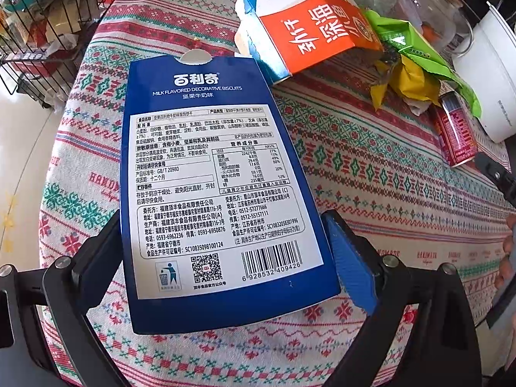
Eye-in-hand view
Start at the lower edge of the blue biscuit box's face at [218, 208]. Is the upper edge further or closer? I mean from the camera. further
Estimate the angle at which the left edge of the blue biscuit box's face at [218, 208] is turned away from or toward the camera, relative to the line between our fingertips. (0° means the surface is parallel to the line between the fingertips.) 6 degrees toward the camera
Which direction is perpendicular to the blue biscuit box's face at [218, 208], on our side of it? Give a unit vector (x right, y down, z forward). x=0.22, y=-0.35, z=-0.91
